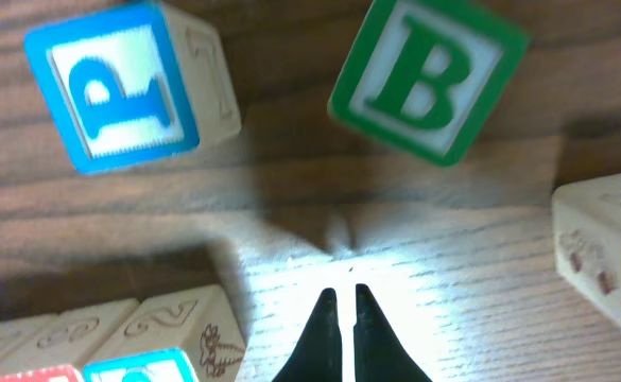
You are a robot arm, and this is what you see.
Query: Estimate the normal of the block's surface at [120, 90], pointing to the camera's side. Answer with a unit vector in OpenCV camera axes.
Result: (-0.10, 0.28, -0.96)
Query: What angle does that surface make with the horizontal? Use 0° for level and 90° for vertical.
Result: 0 degrees
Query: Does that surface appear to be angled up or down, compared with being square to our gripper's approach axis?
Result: up
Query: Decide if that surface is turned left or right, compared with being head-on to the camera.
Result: left
